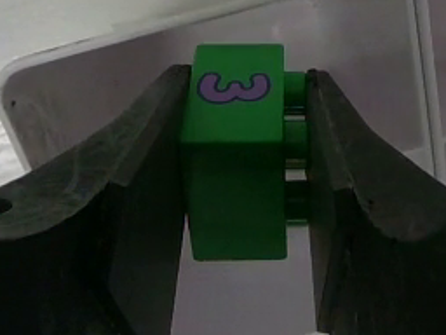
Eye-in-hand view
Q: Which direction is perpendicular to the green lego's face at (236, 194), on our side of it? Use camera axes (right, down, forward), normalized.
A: x=-0.07, y=0.65, z=-0.75
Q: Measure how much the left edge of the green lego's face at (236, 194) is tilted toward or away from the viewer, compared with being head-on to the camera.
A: 4° away
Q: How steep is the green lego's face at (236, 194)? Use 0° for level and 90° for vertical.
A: 28°
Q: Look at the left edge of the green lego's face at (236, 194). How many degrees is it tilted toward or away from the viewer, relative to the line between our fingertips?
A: 0°
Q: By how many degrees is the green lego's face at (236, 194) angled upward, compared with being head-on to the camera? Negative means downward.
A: -43
